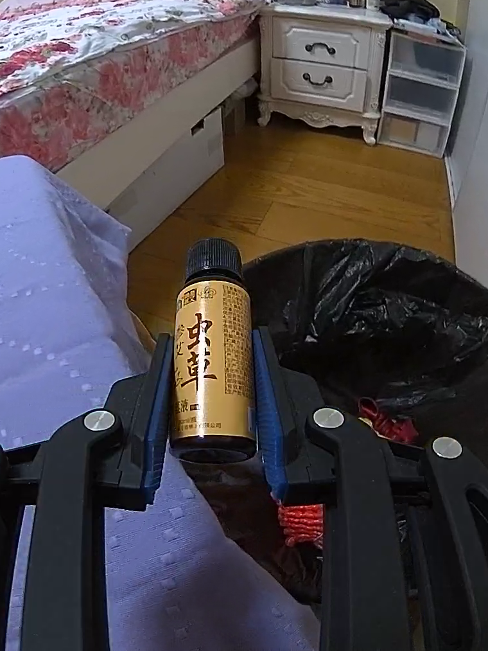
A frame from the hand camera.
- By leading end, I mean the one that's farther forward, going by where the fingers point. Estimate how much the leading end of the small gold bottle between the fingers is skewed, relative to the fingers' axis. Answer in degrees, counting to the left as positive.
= -2
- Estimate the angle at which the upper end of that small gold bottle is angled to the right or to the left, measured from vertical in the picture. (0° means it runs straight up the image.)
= 1 degree right.
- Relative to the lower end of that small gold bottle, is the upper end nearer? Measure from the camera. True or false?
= False.
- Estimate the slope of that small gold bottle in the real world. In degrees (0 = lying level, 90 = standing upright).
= 4 degrees.
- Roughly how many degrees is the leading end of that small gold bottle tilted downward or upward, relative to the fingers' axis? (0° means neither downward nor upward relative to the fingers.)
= 31 degrees up.
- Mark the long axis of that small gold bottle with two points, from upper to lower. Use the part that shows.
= (x=214, y=238) and (x=210, y=461)
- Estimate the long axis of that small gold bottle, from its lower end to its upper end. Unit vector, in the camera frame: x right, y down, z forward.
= x=-0.03, y=-0.84, z=0.54
